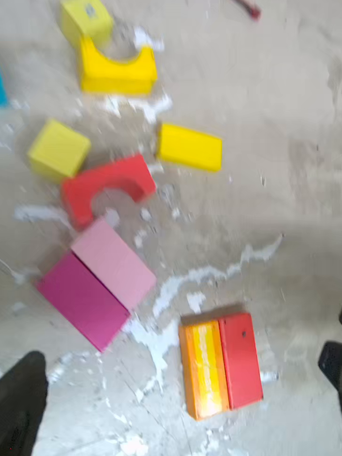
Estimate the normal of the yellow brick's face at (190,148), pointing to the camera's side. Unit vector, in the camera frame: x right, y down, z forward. [0.32, -0.14, -0.94]
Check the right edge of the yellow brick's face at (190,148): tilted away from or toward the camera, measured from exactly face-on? Away from the camera
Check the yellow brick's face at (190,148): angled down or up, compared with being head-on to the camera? Up
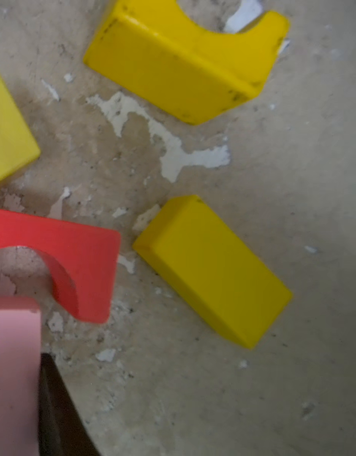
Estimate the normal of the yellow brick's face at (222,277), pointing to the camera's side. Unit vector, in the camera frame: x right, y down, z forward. [0.63, 0.02, -0.78]
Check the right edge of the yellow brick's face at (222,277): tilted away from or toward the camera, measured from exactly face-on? Away from the camera
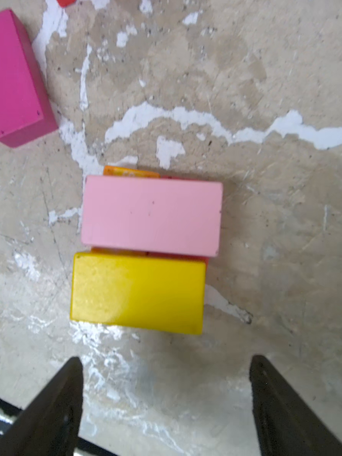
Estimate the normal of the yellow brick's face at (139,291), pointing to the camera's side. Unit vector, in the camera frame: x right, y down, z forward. [-0.06, 0.00, -1.00]
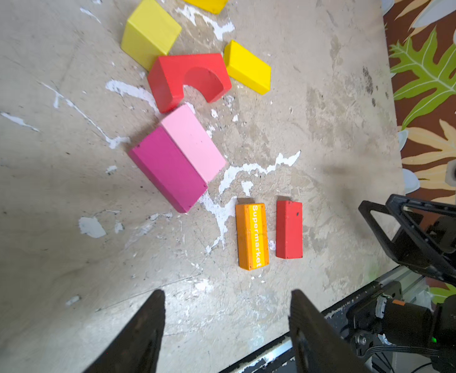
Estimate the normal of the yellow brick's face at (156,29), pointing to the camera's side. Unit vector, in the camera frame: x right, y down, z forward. [0.59, -0.08, -0.80]
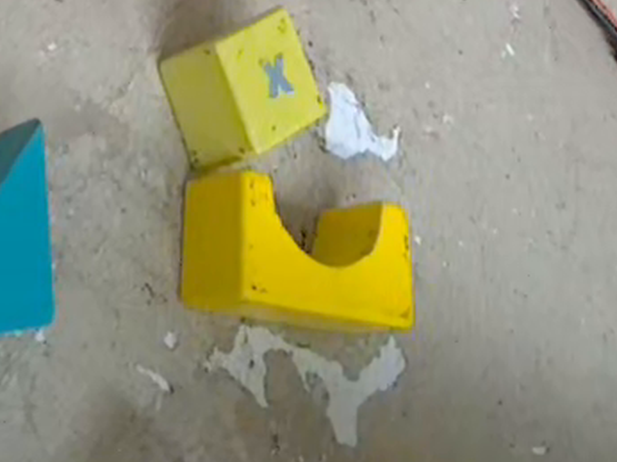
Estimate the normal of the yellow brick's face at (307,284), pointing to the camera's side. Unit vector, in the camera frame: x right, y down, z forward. [0.63, -0.12, -0.77]
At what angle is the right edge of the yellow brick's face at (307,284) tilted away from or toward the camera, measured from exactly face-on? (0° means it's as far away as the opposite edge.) 39 degrees away from the camera
